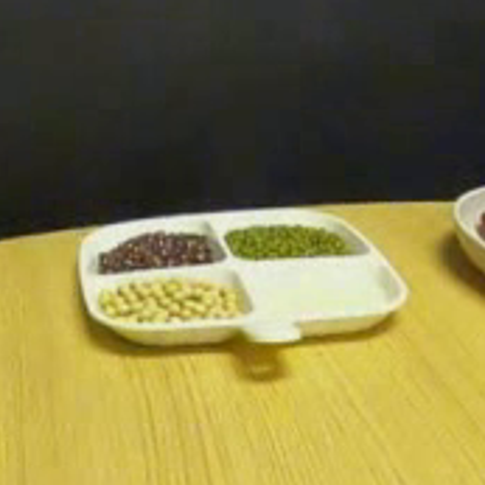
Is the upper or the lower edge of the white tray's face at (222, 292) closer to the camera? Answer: the lower edge
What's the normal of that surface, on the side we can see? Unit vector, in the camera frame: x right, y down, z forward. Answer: (-0.07, -0.92, -0.38)
